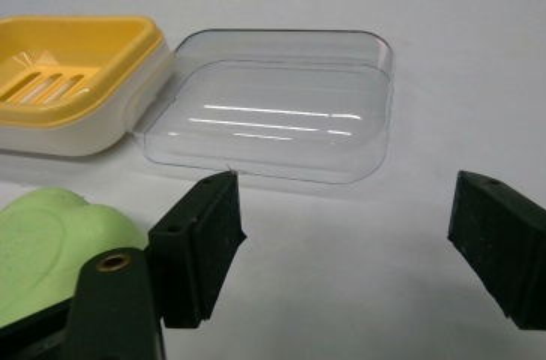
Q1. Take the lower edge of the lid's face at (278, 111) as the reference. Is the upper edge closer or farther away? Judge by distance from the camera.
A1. Farther away

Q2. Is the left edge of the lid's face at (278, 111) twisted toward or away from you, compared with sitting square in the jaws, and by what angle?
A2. 6 deg away

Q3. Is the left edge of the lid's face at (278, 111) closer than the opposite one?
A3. No

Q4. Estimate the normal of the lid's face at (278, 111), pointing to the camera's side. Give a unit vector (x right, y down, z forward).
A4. x=-0.19, y=-0.62, z=-0.76

